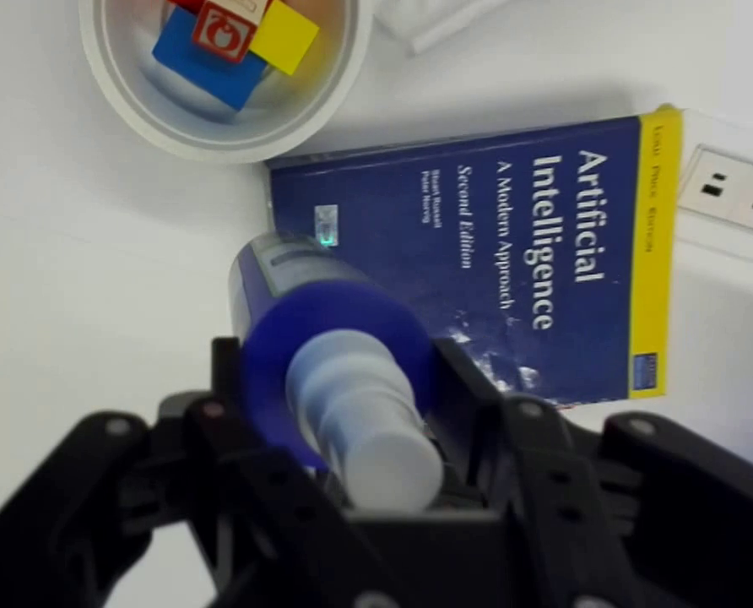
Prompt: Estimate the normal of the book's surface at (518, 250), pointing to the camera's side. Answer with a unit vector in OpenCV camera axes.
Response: [0.21, 0.31, -0.93]

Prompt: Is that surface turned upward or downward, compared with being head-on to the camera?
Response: Downward

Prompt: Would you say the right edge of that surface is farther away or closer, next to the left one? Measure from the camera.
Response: Farther away

